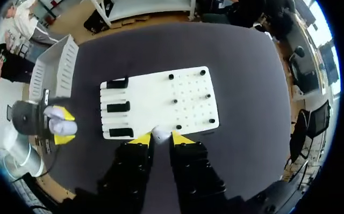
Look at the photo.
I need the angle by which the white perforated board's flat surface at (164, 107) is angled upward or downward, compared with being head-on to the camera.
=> up by 5 deg
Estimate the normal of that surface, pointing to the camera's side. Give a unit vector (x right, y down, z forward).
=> (0.00, -0.08, -1.00)
